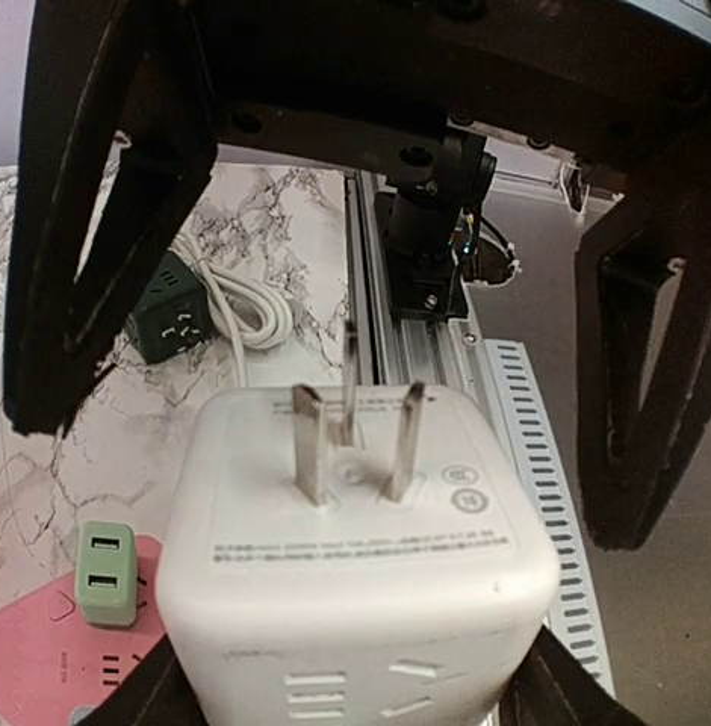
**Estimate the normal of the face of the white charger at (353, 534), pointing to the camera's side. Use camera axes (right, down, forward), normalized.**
x=0.03, y=-0.85, z=-0.52

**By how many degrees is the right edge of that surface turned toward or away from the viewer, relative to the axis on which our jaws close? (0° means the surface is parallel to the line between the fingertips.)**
3 deg away from the viewer

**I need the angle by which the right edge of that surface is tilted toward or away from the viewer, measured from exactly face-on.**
2 deg away from the viewer

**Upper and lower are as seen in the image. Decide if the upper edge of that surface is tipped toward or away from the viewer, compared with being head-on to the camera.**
Away from the viewer

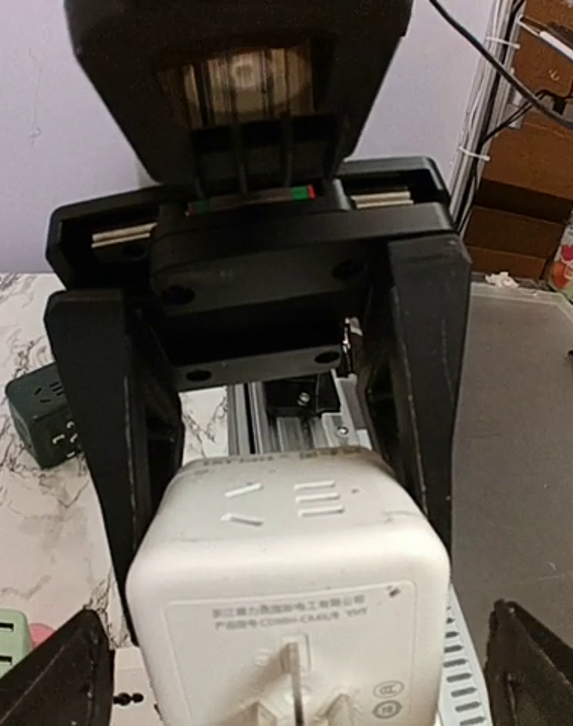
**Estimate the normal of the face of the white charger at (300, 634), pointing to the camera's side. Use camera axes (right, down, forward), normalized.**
x=0.03, y=0.10, z=-0.99

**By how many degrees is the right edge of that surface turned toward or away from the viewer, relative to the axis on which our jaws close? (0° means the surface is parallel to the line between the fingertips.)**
3 deg away from the viewer

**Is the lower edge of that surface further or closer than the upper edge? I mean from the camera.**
Further

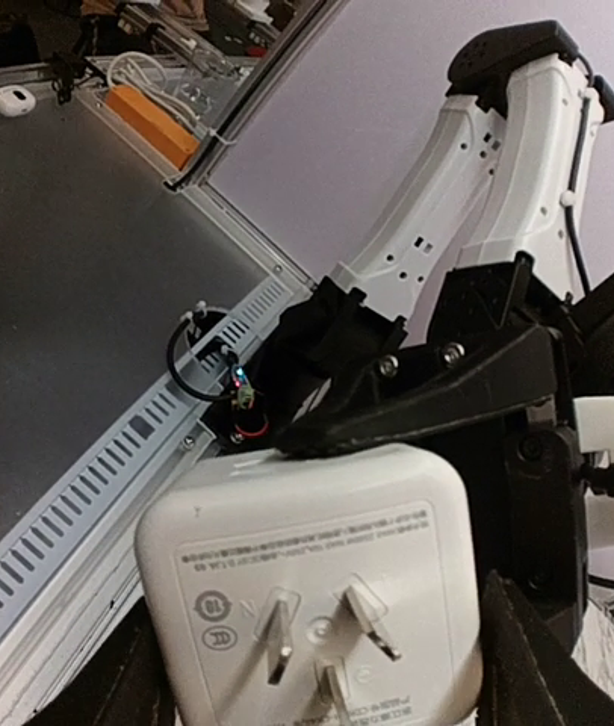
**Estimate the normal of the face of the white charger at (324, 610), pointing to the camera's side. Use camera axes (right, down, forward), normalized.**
x=0.08, y=-0.07, z=-0.99

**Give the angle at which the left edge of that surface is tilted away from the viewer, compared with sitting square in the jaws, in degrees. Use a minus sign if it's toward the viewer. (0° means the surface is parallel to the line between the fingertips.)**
-5

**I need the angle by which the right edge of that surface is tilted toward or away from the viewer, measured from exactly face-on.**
7 deg away from the viewer

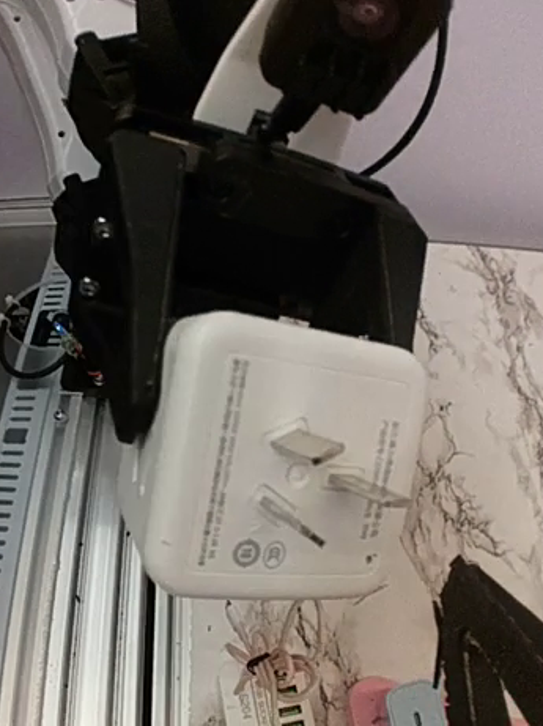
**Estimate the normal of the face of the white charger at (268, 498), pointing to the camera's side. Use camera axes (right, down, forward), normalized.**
x=0.38, y=0.03, z=-0.92

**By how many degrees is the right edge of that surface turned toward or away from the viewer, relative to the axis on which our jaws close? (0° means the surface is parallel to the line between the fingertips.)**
15 deg away from the viewer

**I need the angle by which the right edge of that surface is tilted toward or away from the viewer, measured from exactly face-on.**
23 deg away from the viewer

